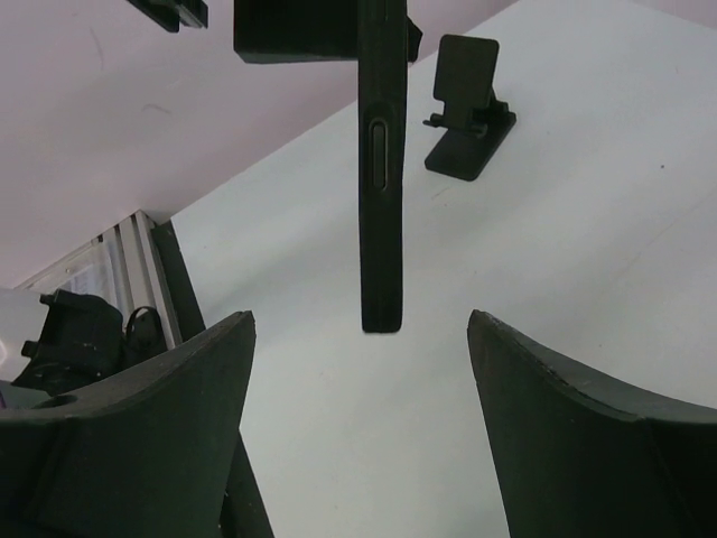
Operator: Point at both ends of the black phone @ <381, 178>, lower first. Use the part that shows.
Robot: <379, 332> and <382, 0>
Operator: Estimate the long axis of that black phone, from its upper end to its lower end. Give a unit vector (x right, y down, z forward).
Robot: x=0.00, y=0.99, z=0.14
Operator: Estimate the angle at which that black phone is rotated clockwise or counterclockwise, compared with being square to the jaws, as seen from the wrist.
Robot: 1 degree CW
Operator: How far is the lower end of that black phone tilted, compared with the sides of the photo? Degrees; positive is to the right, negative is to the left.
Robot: -1
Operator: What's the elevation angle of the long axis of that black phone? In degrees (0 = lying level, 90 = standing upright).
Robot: 40 degrees
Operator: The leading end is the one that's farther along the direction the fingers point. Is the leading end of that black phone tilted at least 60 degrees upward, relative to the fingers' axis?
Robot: nope
